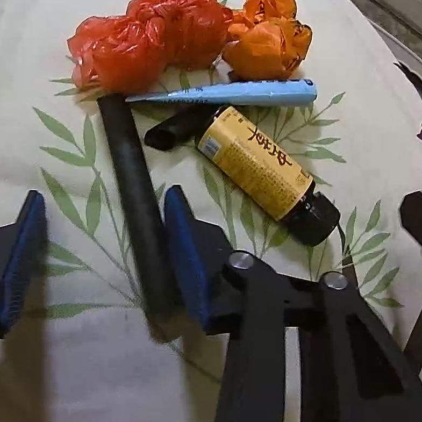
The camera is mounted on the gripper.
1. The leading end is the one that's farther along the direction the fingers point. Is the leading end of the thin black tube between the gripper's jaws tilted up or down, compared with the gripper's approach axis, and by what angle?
39° up.
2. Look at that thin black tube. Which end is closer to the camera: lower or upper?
Lower.
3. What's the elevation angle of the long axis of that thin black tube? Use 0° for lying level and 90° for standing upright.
2°.
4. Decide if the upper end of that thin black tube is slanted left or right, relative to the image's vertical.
Left.
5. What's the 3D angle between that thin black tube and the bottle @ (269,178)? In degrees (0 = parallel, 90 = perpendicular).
31°.
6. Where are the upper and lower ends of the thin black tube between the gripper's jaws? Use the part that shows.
(112,94) and (165,317)
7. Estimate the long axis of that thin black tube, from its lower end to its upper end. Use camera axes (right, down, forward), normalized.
x=-0.31, y=-0.92, z=0.25
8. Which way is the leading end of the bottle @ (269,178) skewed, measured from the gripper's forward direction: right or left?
Left.
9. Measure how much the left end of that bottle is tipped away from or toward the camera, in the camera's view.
7° toward.
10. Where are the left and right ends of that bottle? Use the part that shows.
(208,119) and (326,237)
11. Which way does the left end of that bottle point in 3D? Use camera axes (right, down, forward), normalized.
x=-0.70, y=-0.71, z=-0.05
